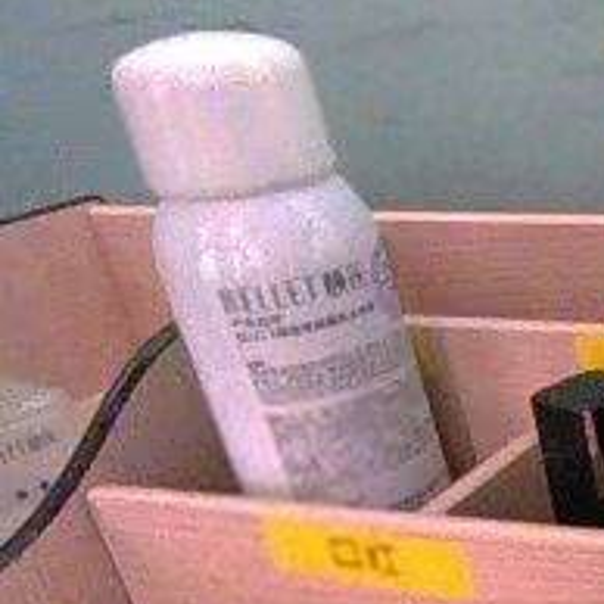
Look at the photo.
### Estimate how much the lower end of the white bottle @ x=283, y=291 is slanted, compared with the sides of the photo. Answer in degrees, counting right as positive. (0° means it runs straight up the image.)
20

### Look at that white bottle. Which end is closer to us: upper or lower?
The upper end

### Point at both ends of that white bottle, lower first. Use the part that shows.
x=365, y=521 and x=190, y=33

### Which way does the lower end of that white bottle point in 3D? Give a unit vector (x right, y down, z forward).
(0.26, 0.95, 0.16)

